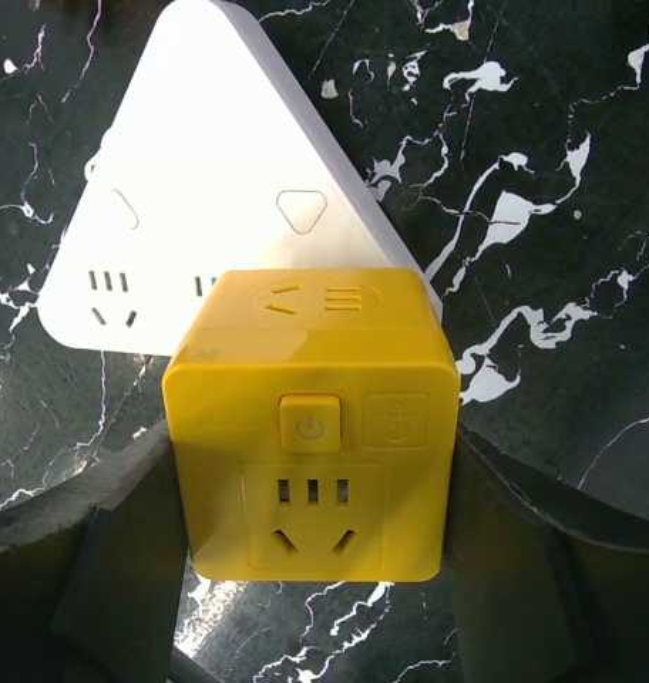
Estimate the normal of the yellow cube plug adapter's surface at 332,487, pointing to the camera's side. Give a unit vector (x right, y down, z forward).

x=-0.03, y=0.41, z=-0.91

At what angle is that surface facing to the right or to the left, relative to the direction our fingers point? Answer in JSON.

{"direction": "left", "degrees": 2}

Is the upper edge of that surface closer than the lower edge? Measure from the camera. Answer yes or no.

Yes.

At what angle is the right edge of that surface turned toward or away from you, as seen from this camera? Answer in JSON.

{"direction": "toward", "degrees": 1}

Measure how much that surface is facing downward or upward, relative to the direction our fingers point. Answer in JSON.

{"direction": "up", "degrees": 25}

